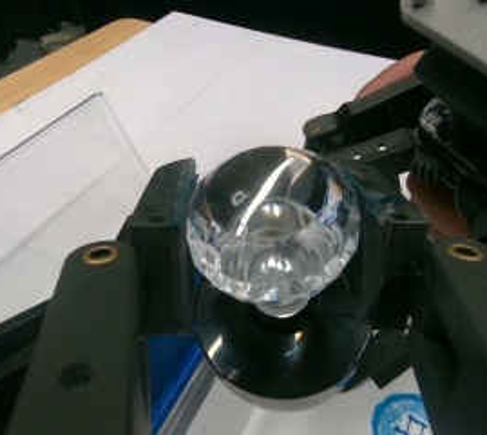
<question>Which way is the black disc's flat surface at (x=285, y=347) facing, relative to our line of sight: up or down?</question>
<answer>Up.</answer>
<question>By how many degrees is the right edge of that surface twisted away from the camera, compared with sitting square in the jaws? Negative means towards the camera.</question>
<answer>-3</answer>
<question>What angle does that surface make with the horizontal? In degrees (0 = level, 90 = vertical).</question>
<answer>17°.</answer>
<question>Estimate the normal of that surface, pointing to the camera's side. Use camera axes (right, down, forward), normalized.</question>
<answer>[-0.05, -0.45, -0.89]</answer>
